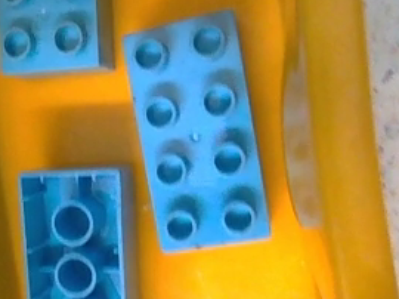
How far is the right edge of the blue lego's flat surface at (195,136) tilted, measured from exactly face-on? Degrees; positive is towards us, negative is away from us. 6
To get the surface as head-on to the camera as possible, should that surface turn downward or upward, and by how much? 0 deg
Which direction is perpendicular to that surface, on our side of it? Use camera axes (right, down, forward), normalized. [-0.10, 0.02, -1.00]
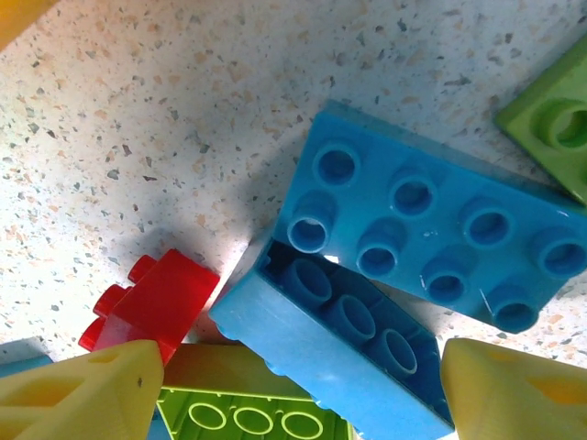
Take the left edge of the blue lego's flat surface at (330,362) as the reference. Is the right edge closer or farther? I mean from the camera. closer
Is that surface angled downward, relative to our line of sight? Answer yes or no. yes
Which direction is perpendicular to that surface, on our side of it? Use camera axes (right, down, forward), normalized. [-0.22, 0.47, -0.85]
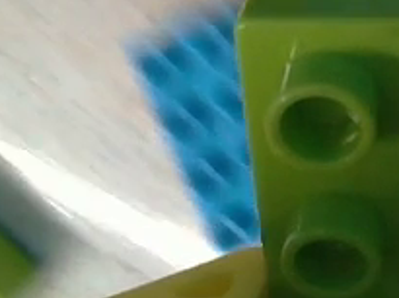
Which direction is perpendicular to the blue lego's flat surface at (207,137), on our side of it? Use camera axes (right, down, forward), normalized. [-0.30, 0.24, -0.93]
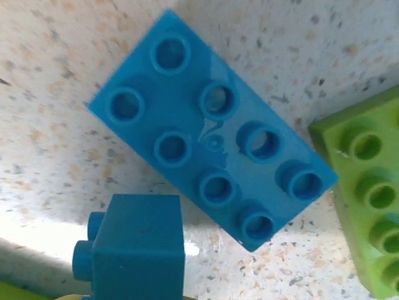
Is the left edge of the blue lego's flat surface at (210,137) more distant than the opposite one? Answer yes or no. no
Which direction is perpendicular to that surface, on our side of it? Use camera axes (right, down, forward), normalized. [0.16, 0.21, -0.96]
